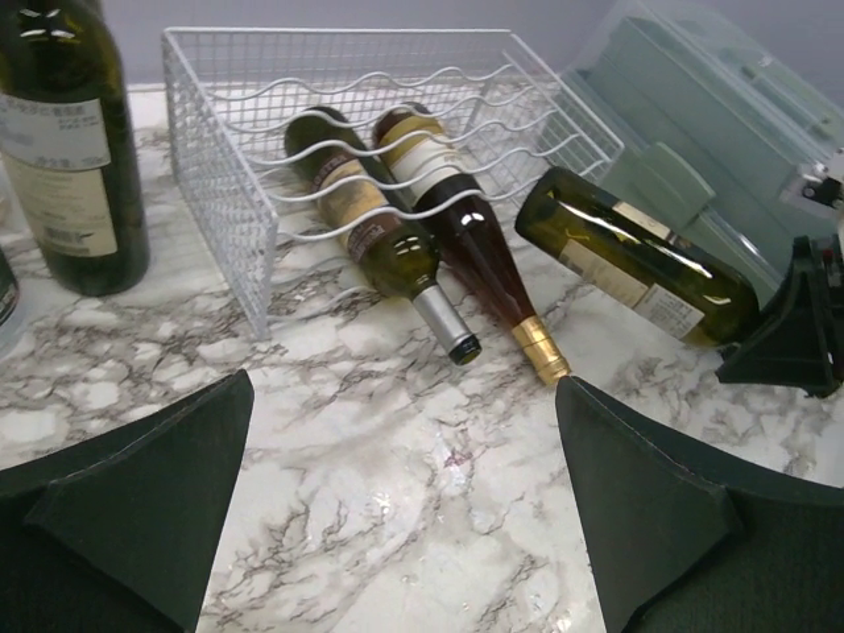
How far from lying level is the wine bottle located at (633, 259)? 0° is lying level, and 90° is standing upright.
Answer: 4 deg.
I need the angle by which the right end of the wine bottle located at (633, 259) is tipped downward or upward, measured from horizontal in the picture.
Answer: 34 deg down.
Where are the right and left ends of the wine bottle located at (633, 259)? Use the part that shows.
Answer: (746, 335) and (530, 191)
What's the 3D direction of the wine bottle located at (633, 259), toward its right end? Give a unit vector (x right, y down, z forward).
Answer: (0.78, 0.59, -0.21)
